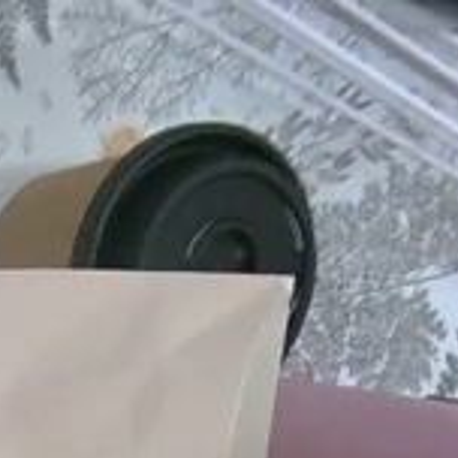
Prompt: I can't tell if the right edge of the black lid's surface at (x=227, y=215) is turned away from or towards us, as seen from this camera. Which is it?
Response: away

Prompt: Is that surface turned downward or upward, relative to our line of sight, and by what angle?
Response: 5 degrees down

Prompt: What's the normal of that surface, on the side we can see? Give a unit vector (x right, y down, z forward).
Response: x=0.65, y=0.08, z=-0.76

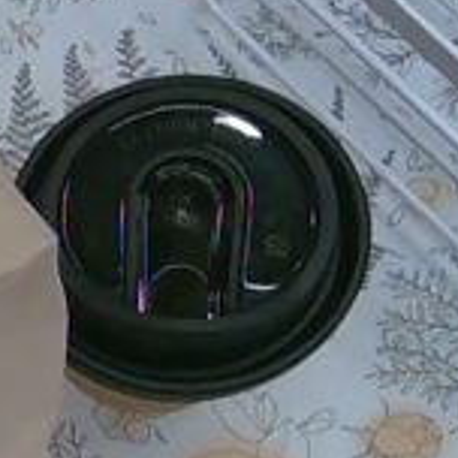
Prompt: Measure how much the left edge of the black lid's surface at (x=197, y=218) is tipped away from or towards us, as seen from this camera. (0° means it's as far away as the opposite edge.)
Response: 6 degrees towards

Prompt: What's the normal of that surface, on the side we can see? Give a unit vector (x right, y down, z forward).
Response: x=0.12, y=-0.36, z=-0.92

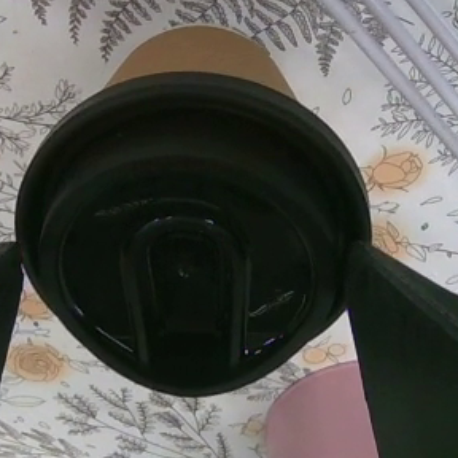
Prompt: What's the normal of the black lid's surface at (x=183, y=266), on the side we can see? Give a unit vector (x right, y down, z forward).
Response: x=-0.03, y=0.57, z=-0.82

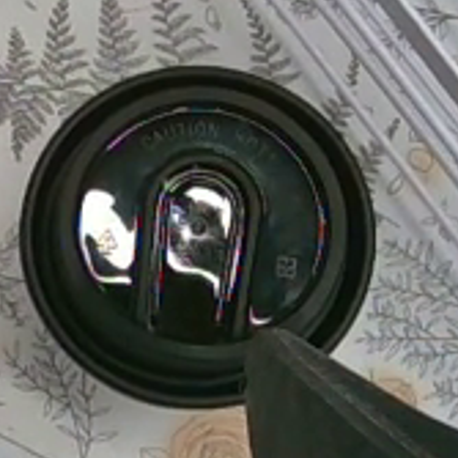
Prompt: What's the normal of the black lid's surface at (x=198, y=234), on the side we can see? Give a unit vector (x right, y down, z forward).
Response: x=0.13, y=-0.23, z=-0.97

